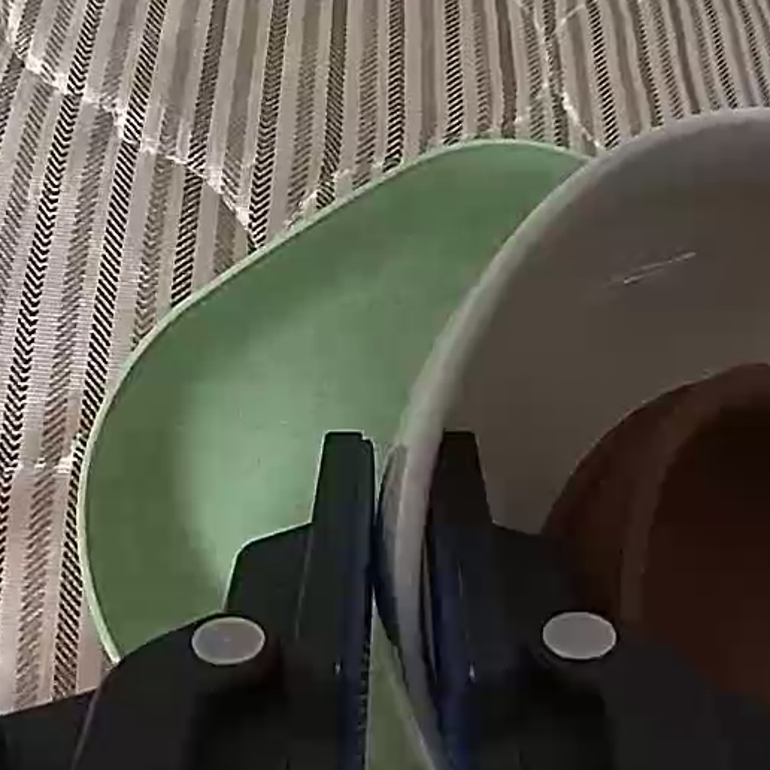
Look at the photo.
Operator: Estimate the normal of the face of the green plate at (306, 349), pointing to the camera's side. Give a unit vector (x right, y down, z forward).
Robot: (0.28, -0.16, -0.95)
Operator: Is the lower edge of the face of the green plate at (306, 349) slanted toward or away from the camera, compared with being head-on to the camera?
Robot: Toward.
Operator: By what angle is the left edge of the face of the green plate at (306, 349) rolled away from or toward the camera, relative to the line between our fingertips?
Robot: Toward by 16°.
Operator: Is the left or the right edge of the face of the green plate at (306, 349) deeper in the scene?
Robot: Right.
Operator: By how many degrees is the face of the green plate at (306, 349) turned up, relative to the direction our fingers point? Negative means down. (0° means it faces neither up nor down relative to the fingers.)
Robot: 35
